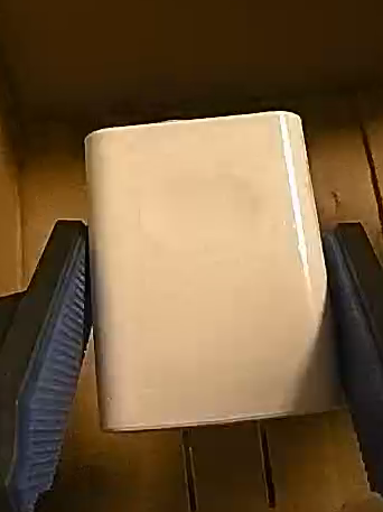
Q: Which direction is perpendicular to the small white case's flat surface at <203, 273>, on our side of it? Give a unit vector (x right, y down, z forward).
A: x=-0.03, y=-0.22, z=-0.98
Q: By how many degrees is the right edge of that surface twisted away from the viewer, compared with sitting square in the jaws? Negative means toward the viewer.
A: -1
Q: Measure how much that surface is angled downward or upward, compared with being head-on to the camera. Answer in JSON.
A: {"direction": "up", "degrees": 11}
